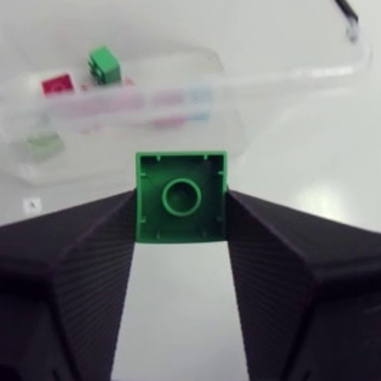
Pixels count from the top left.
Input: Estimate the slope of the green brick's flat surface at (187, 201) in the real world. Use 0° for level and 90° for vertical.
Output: 21 degrees
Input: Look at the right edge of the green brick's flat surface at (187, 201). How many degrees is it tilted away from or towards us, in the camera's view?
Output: away from us by 2 degrees
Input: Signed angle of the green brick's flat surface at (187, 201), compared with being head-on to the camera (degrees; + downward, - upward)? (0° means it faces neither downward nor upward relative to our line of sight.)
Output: 7
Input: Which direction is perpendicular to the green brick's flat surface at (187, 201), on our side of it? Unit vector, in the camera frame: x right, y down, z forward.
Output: [0.04, 0.09, -1.00]
